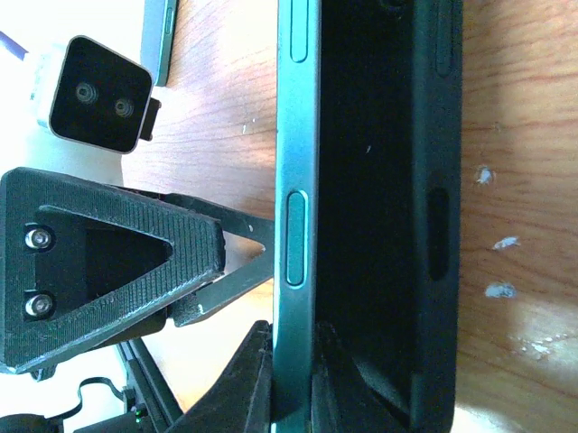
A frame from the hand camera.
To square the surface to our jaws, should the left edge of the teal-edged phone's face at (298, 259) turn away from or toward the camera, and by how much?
Turn it toward the camera by 9 degrees.

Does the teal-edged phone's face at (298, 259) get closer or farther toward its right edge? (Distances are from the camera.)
Closer.

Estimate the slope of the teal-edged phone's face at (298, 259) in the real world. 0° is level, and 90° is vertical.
45 degrees.

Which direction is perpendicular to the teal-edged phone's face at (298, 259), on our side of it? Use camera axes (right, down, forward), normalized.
(-0.18, 0.02, -0.98)

